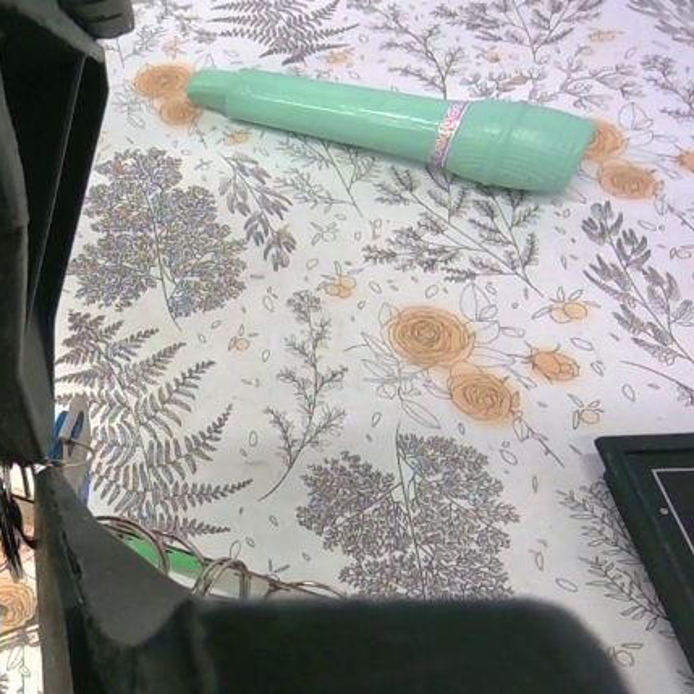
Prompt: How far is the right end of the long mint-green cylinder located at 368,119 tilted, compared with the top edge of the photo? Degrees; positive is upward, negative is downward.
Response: -12

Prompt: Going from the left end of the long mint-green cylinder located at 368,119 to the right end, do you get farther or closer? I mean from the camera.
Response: Closer

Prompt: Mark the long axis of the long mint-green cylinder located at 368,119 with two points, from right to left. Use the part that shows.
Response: 579,163 and 188,81

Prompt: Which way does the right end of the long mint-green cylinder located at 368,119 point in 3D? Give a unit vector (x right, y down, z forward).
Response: [0.90, 0.39, -0.20]

